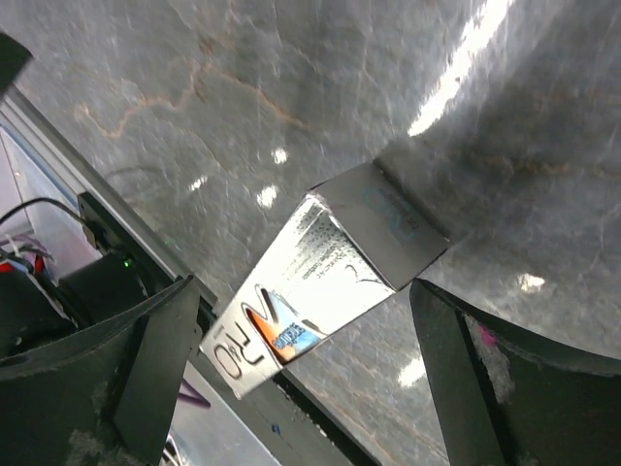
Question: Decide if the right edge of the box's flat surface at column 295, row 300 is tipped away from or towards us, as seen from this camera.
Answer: Towards.

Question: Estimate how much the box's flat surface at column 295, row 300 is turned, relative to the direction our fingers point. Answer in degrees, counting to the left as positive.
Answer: 41

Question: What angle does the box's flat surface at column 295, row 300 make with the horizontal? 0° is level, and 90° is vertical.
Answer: 1 degree.

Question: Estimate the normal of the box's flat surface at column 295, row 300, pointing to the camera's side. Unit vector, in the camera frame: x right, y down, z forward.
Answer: (-0.62, 0.41, -0.66)

